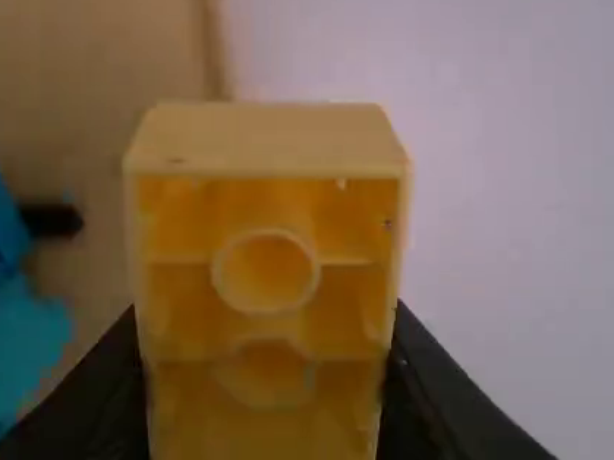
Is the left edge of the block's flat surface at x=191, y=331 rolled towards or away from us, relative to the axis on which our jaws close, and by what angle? towards by 1°
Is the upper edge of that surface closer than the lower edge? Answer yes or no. yes
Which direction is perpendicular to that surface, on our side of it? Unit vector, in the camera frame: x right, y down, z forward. (0.08, 0.46, -0.89)
